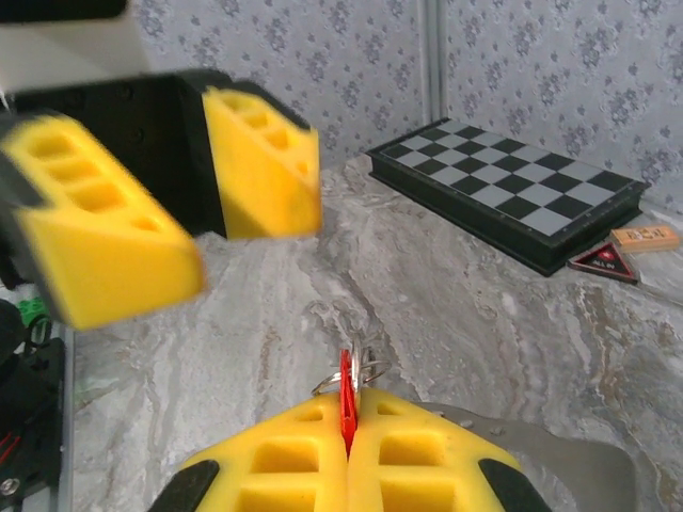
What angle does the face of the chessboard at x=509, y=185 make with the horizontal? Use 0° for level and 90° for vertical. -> 0°
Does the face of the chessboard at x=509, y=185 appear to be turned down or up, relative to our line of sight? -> Up
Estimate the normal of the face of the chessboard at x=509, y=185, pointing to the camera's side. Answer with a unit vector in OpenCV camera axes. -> x=-0.17, y=-0.77, z=-0.62
